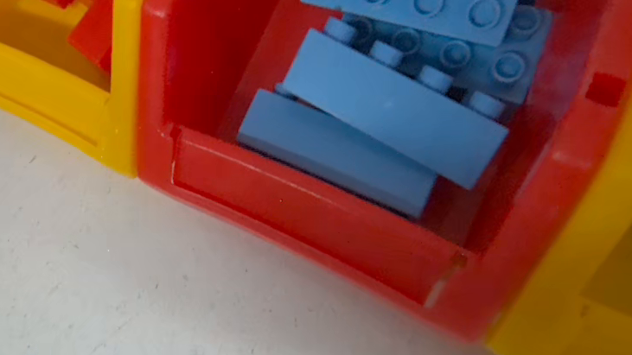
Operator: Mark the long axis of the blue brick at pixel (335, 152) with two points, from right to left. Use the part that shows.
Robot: (429, 198) and (248, 110)
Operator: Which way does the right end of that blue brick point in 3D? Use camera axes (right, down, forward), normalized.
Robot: x=0.88, y=0.44, z=-0.16
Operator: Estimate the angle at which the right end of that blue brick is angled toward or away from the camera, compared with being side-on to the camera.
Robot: Toward the camera by 9°
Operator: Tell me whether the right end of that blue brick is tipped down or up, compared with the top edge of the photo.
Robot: Down
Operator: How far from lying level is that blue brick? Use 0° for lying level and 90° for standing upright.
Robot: 1°
